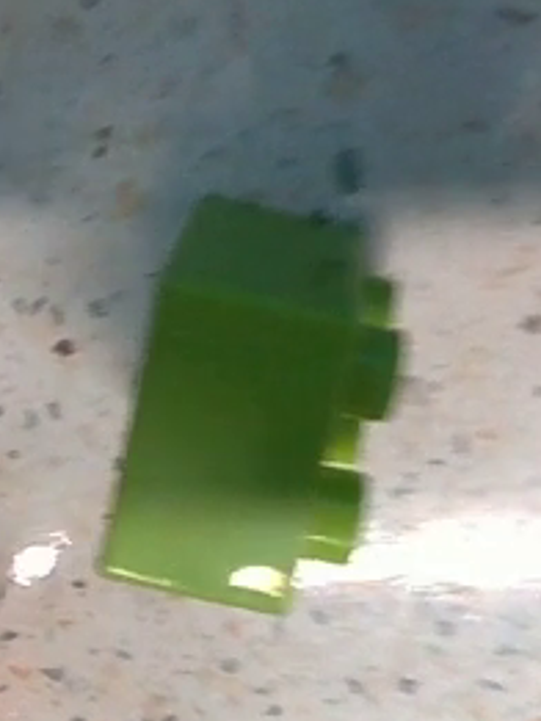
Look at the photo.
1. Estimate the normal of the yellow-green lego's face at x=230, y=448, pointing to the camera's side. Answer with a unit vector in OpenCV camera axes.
x=-0.08, y=0.38, z=-0.92
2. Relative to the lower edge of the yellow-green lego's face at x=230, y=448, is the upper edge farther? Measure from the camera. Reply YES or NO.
NO
